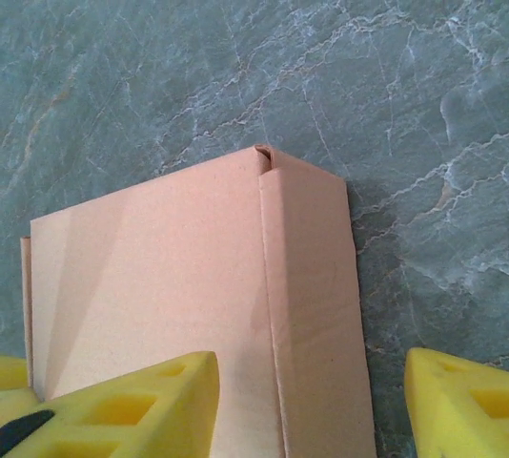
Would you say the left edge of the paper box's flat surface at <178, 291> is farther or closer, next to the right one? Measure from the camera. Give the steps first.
Normal (right, down, forward): (-0.65, -0.04, -0.76)
Result: Farther

